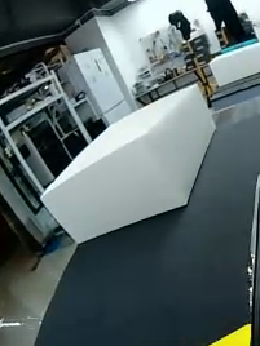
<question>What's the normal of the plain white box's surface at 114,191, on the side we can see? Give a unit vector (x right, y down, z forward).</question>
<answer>(-0.37, 0.46, -0.81)</answer>
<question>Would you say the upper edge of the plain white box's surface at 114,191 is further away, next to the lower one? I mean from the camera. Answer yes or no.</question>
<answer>no</answer>
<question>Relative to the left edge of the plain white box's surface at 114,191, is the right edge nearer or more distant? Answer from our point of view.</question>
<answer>nearer</answer>
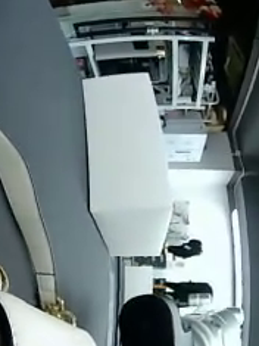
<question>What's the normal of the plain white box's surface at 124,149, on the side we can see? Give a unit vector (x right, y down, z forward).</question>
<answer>(-0.03, -0.47, -0.88)</answer>
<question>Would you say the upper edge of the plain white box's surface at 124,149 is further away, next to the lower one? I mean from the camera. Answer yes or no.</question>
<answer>yes</answer>
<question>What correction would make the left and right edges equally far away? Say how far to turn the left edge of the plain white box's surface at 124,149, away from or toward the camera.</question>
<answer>turn it toward the camera by 3°</answer>
